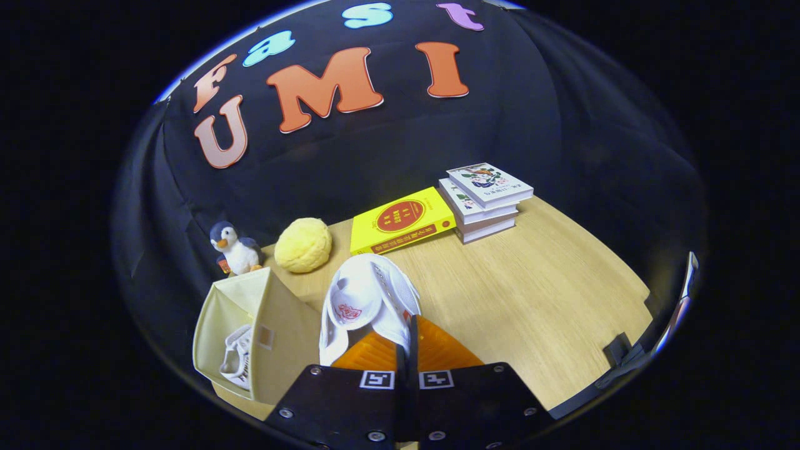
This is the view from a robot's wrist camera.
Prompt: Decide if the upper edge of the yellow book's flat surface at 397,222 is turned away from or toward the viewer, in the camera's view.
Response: Away from the viewer.

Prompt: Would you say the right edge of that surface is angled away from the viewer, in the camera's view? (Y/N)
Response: N

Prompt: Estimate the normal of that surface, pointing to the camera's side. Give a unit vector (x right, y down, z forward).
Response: [-0.35, -0.72, -0.60]

